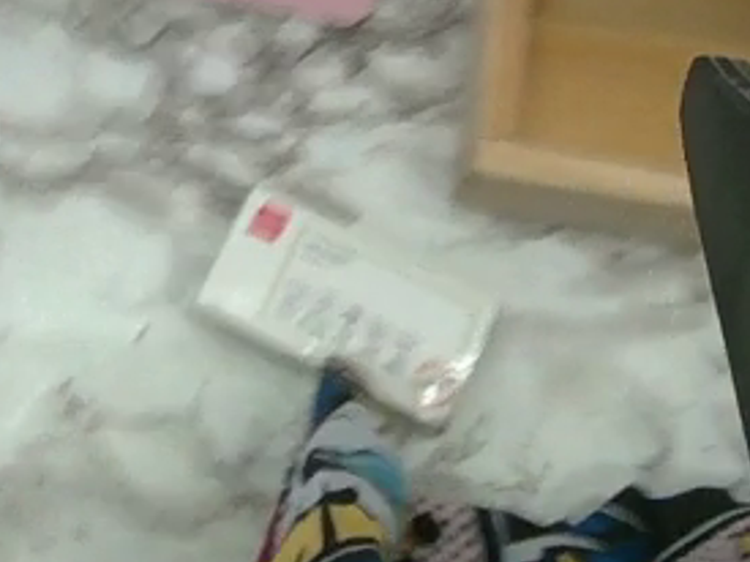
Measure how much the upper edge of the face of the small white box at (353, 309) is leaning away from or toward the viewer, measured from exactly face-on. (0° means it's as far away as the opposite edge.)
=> away by 10°
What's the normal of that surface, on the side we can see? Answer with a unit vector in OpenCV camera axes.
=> x=0.14, y=-0.19, z=-0.97
